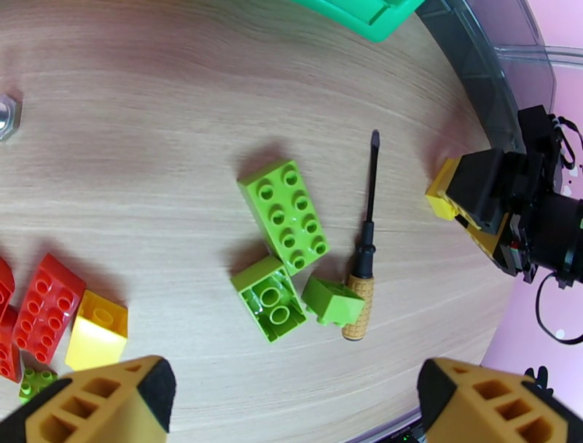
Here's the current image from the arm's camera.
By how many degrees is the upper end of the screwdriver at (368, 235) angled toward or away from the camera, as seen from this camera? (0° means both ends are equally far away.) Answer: Toward by 6 degrees.
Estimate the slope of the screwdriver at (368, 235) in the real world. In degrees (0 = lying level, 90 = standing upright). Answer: 9 degrees.
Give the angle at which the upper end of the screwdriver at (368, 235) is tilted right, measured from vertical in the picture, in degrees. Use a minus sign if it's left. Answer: 4
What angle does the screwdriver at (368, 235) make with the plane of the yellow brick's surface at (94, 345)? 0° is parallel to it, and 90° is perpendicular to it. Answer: 9 degrees.
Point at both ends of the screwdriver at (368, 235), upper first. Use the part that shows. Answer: (373, 129) and (357, 341)
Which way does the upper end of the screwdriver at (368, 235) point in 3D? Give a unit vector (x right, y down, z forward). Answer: x=0.05, y=-1.00, z=-0.07
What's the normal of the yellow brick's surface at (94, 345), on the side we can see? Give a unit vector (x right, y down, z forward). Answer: x=0.44, y=0.23, z=-0.87
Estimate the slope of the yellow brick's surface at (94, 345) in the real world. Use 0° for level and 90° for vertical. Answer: 1 degree.
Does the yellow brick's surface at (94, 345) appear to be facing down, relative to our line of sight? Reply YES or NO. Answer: YES
